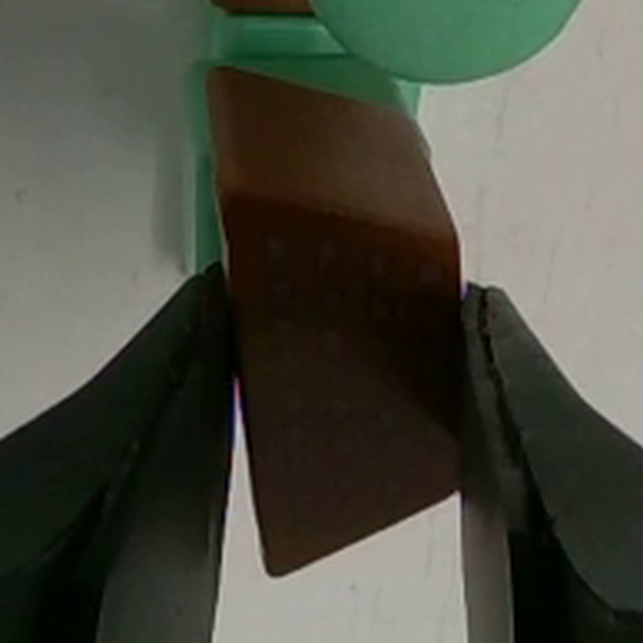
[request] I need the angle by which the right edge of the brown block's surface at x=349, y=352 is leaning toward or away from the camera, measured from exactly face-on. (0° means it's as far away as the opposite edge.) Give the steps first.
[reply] Normal (right, down, forward): (0.15, 0.51, -0.85)
Result: 12 degrees away
